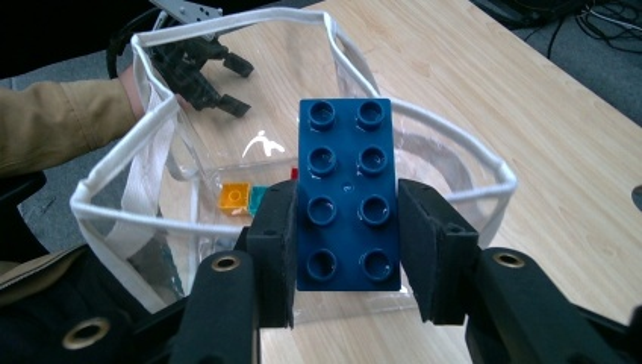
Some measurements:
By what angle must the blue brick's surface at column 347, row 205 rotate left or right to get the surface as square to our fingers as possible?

turn it right by 5°

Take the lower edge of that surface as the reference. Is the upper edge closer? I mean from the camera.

no

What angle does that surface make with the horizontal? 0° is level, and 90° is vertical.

15°

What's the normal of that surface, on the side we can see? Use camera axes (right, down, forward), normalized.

(-0.07, -0.27, -0.96)

